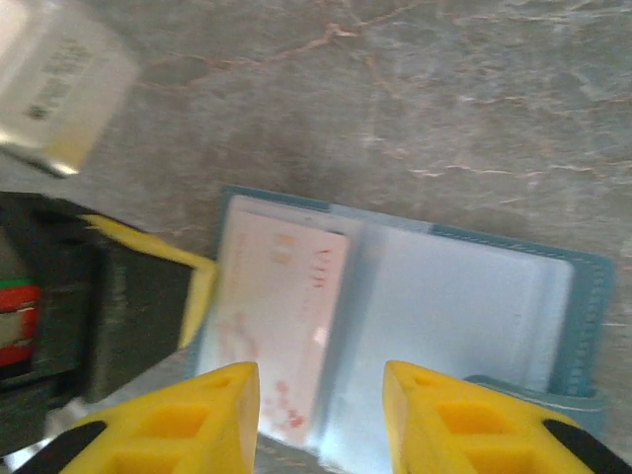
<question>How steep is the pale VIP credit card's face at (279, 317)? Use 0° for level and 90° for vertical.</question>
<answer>3 degrees</answer>
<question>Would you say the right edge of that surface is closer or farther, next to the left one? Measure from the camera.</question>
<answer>Closer</answer>
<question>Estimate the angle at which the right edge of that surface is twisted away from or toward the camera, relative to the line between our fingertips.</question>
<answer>26 degrees toward</answer>
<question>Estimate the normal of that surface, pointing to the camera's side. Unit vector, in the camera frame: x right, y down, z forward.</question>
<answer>[-0.45, -0.01, -0.89]</answer>
